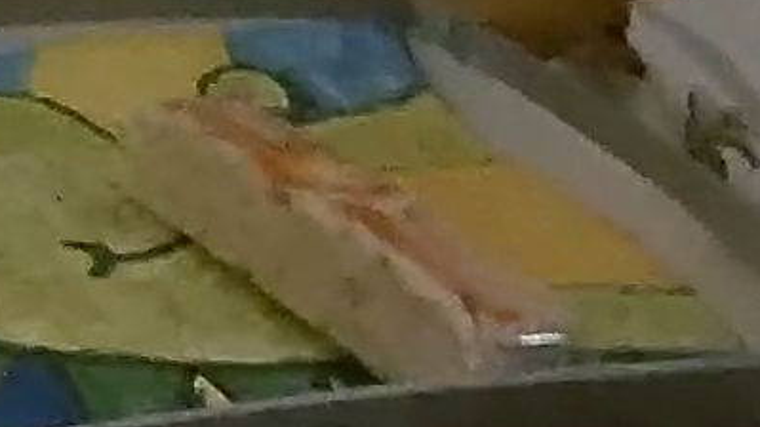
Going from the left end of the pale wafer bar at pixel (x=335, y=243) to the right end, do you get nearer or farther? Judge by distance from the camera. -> nearer
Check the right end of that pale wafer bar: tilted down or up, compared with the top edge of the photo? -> down
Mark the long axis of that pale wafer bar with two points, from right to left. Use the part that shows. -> (x=542, y=376) and (x=120, y=124)
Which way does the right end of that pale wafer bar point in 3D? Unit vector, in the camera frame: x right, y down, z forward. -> [0.67, 0.39, -0.63]
